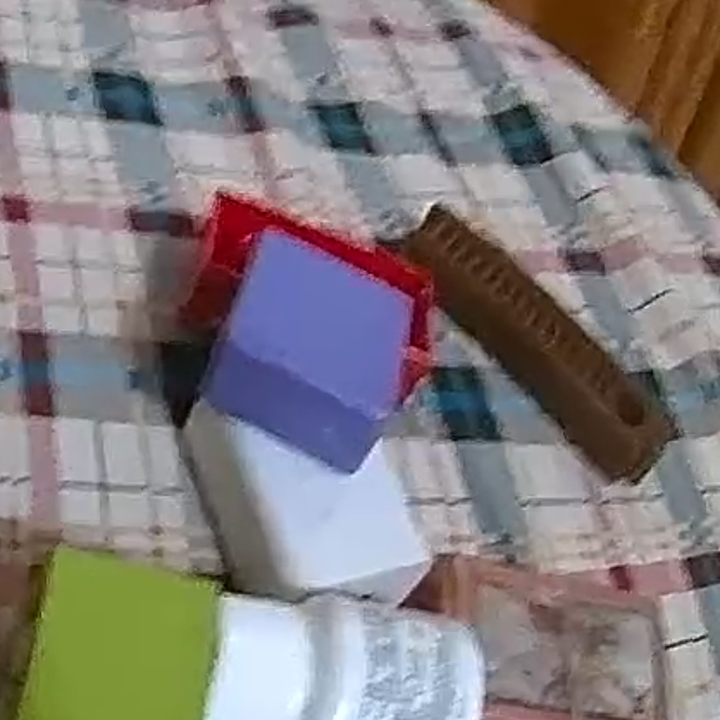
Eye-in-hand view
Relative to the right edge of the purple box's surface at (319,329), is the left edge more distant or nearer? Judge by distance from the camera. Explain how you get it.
Normal (right, down, forward): x=0.43, y=-0.64, z=-0.64
Result: Nearer.
